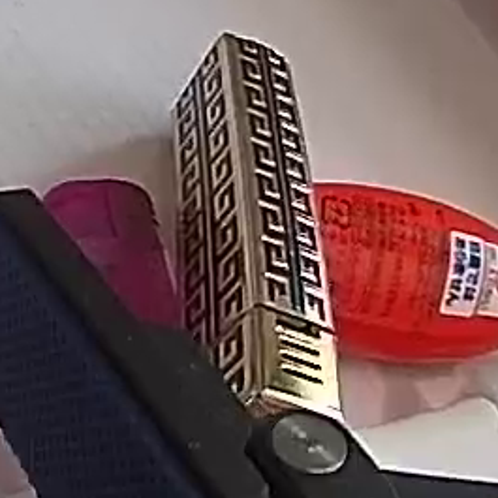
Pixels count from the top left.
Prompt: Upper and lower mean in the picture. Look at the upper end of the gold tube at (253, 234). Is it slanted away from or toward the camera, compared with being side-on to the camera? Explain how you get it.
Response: Ends: upper (213, 37); lower (279, 433)
Axis, lower to upper (right, down, forward): [-0.16, -0.73, 0.66]
Result: away

